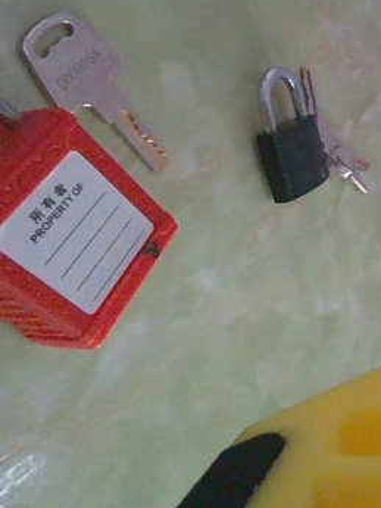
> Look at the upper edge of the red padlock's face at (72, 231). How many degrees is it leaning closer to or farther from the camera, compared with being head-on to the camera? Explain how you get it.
Normal (right, down, forward): x=0.70, y=0.03, z=-0.71
Result: 1 deg closer.
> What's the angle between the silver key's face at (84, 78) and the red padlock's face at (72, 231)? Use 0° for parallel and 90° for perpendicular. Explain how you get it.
Normal (right, down, forward): x=0.72, y=0.02, z=-0.70
Other normal: x=0.70, y=0.03, z=-0.71
Result: 1 deg.
